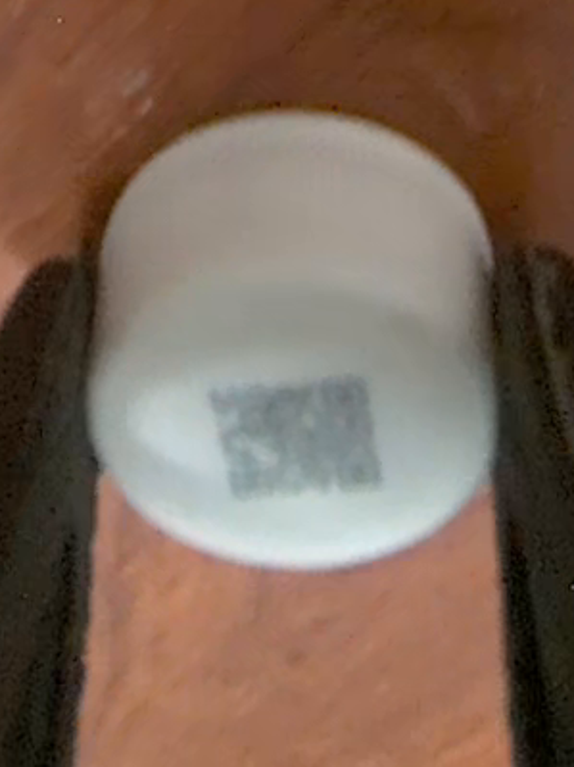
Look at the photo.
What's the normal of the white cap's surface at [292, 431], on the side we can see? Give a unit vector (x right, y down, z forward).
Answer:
[0.01, 0.74, -0.67]
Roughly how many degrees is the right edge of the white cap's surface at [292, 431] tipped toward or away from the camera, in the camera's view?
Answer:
Away by 1 degree.
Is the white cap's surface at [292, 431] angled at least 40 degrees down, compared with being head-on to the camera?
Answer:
Yes.
